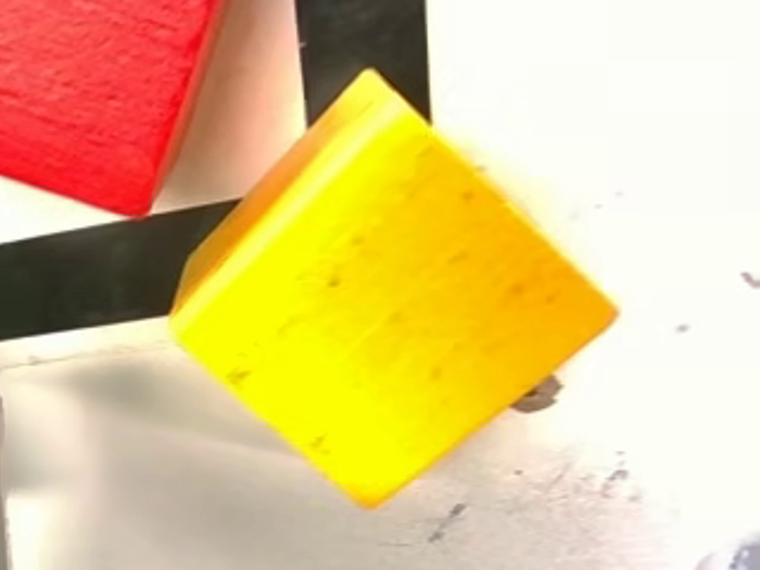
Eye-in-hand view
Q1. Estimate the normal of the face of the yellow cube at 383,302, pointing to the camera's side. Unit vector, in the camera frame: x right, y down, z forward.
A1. (0.09, 0.27, -0.96)

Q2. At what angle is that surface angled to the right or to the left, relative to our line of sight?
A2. to the right by 5°

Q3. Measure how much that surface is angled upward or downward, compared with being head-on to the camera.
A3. downward by 16°

